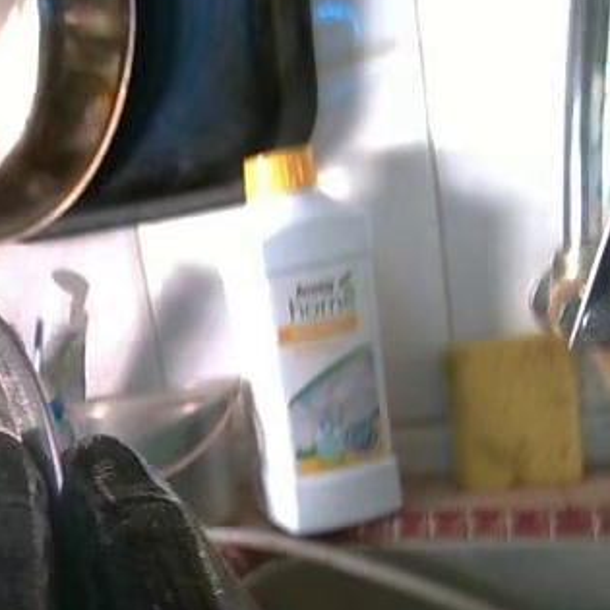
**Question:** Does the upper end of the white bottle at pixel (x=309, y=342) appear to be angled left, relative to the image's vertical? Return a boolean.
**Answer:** true

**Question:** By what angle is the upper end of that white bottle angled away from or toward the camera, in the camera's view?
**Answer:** 9° toward the camera

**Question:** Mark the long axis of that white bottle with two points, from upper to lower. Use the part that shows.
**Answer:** (x=279, y=150) and (x=338, y=530)

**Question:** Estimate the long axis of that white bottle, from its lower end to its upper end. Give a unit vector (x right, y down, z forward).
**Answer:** (-0.17, -0.98, -0.11)

